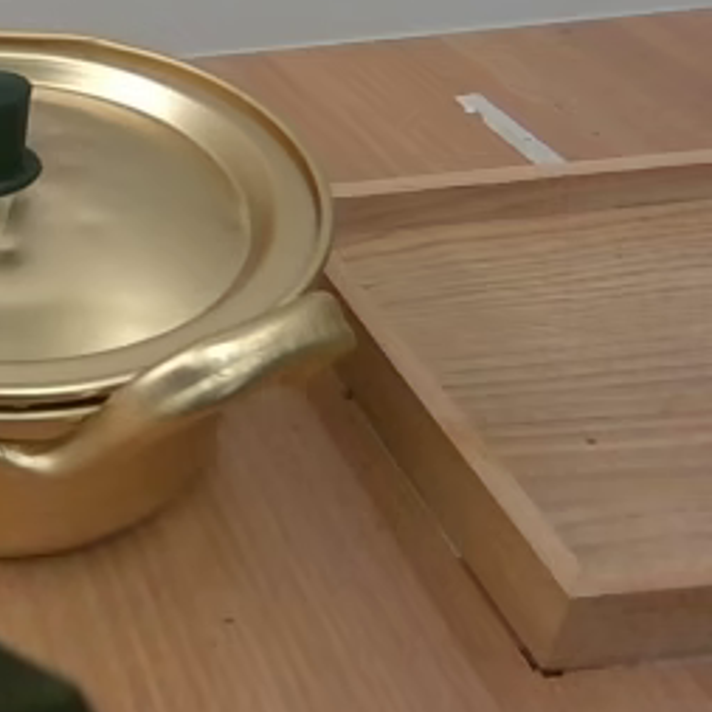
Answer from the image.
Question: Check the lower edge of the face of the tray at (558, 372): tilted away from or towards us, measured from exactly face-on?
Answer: towards

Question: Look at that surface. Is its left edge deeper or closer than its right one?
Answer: closer

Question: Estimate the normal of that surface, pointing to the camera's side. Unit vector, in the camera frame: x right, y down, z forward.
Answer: (0.19, -0.76, -0.62)

